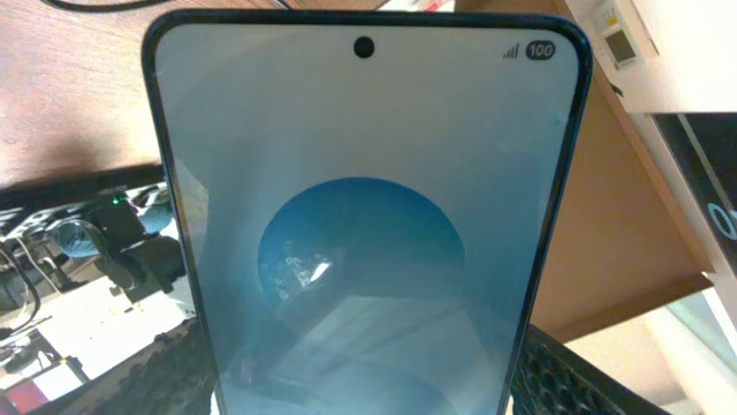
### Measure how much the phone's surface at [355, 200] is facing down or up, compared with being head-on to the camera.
22 degrees down.

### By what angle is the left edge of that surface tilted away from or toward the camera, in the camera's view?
4 degrees away from the camera.

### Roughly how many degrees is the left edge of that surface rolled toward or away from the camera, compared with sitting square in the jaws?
1 degree away from the camera.

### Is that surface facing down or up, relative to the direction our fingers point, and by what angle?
3 degrees up.

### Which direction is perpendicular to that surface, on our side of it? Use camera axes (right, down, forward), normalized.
x=-0.03, y=0.40, z=-0.92

